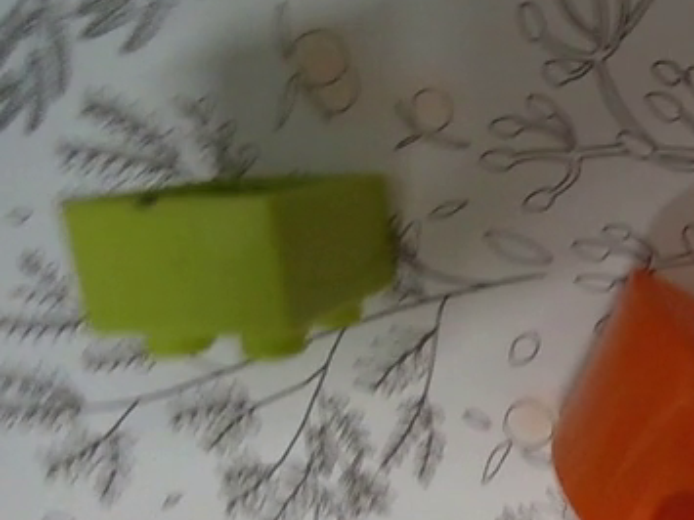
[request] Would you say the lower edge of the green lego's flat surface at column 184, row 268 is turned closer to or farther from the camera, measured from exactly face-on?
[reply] Farther
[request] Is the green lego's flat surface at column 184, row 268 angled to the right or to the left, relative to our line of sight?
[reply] Left
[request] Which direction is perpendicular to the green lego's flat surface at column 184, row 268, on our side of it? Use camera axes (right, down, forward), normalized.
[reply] (-0.50, 0.22, -0.84)
